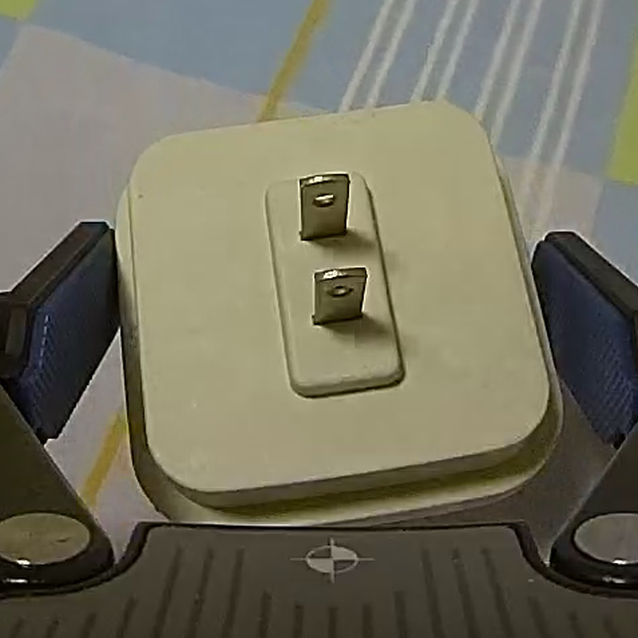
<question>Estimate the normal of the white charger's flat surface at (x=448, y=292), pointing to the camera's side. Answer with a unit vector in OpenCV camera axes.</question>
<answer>[-0.02, -0.40, -0.92]</answer>
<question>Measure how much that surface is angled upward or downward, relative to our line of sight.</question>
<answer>25° upward</answer>
